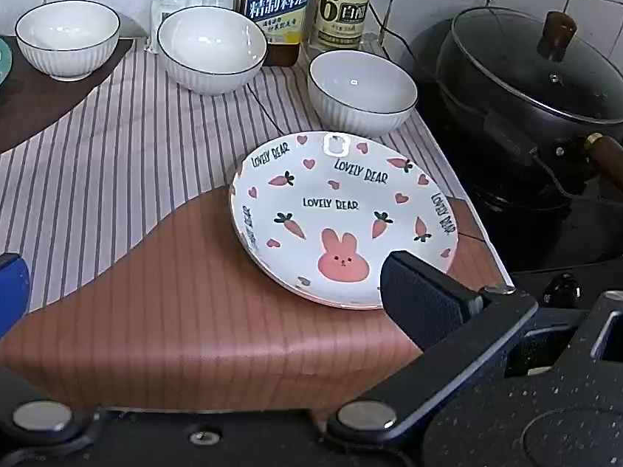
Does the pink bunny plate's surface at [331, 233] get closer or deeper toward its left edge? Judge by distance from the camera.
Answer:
closer
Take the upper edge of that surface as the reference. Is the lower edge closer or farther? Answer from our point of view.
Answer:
closer
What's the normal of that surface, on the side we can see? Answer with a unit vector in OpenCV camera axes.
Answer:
(0.21, -0.64, -0.74)
